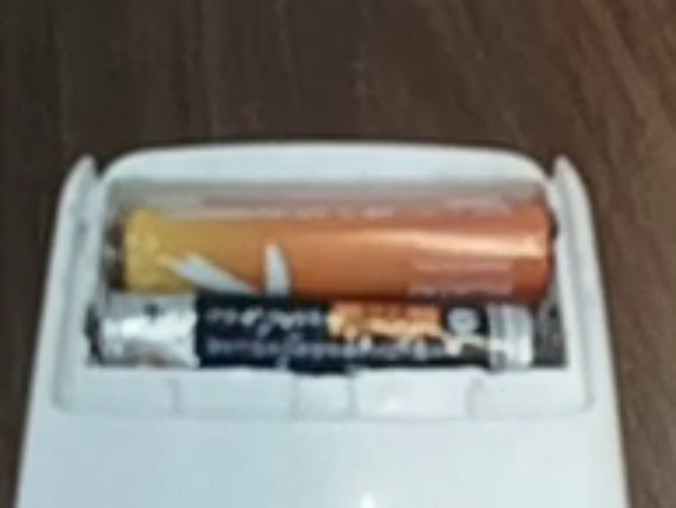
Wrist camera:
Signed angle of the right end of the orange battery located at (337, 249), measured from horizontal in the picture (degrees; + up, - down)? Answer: -2
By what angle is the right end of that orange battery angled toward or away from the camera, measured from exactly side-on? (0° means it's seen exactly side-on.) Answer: Toward by 4°
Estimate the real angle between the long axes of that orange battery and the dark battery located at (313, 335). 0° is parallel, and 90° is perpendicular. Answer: 3°
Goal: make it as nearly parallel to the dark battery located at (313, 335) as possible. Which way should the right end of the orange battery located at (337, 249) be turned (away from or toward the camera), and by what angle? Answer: Turn it away from the camera by 3°
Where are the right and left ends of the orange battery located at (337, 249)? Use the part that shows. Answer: (551, 255) and (124, 242)
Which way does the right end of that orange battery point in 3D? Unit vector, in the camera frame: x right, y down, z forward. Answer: (1.00, 0.03, -0.07)
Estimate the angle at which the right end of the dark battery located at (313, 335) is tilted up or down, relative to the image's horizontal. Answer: Down by 1°
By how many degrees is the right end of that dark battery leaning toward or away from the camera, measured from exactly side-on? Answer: Toward by 2°
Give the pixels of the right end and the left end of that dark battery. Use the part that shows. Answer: (534, 336) and (92, 331)
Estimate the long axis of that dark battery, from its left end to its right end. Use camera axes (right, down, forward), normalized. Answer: (1.00, 0.01, -0.02)
